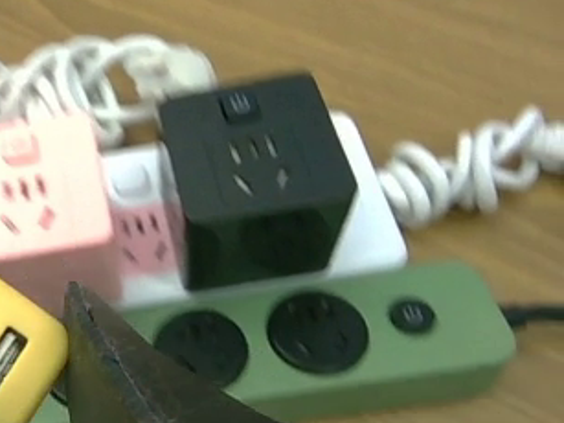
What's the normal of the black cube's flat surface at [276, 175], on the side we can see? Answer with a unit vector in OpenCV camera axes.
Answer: (0.10, -0.49, -0.86)
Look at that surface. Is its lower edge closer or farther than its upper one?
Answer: Closer
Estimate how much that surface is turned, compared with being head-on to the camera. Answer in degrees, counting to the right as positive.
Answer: 6
